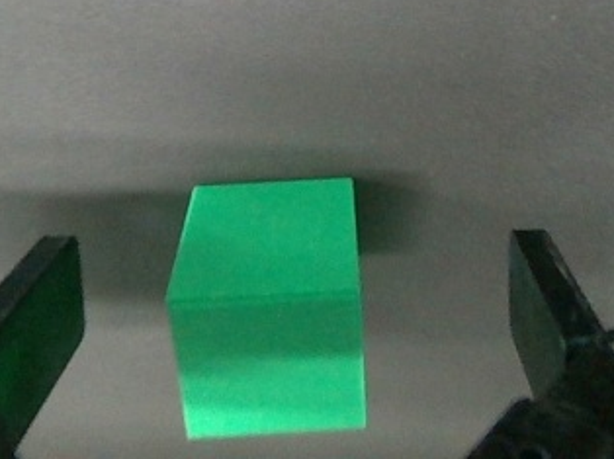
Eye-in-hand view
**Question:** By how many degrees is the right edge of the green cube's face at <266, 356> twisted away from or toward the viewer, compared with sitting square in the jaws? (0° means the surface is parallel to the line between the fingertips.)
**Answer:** Away by 1 degree.

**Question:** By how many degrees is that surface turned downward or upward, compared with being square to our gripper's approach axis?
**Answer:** Down by 14 degrees.

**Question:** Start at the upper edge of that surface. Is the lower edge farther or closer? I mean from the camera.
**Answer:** Farther.

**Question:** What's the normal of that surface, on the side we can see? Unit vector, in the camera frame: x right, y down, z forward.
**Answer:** [-0.02, 0.59, -0.81]

